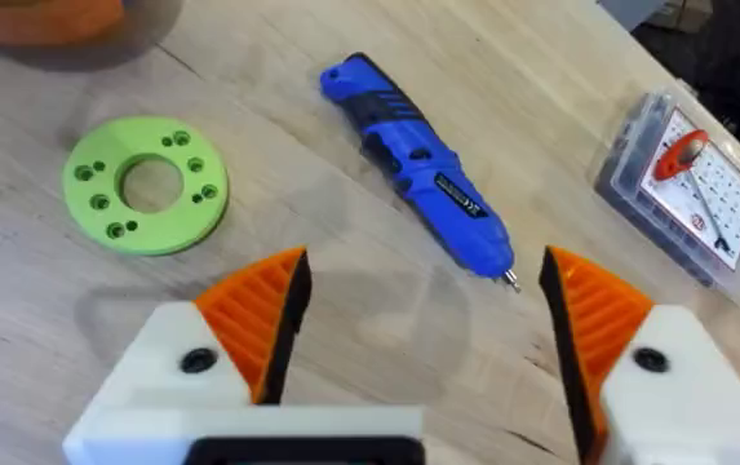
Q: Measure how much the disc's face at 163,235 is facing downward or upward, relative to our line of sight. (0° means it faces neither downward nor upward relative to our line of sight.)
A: up by 6°
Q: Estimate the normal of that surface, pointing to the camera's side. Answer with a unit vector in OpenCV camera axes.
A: [0.29, -0.11, -0.95]
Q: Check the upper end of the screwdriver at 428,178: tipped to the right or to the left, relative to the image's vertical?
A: left
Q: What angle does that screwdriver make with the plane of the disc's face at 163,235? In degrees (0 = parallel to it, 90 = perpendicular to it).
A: 4°
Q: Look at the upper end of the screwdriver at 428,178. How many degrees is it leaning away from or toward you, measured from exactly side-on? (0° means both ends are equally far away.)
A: toward by 2°
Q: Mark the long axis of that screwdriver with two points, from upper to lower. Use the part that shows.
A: 336,60 and 516,291
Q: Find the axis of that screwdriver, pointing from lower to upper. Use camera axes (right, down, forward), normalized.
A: [-0.62, -0.78, -0.04]
